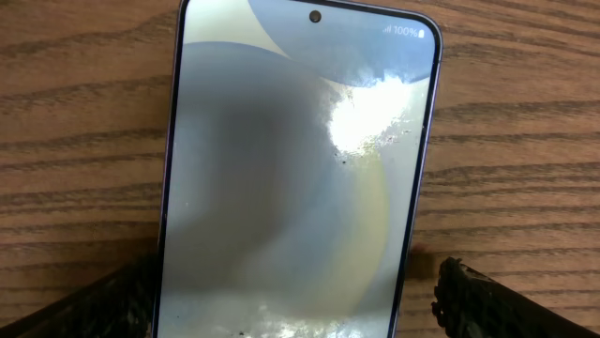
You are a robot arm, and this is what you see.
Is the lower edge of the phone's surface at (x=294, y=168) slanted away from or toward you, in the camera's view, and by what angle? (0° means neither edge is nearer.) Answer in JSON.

{"direction": "away", "degrees": 6}

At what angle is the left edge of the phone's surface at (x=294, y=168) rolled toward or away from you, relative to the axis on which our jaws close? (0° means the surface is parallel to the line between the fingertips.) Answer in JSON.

{"direction": "toward", "degrees": 5}

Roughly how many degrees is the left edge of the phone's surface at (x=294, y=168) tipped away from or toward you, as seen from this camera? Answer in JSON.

{"direction": "toward", "degrees": 3}

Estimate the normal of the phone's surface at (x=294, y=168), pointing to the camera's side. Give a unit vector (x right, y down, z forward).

(0.08, 0.10, -0.99)

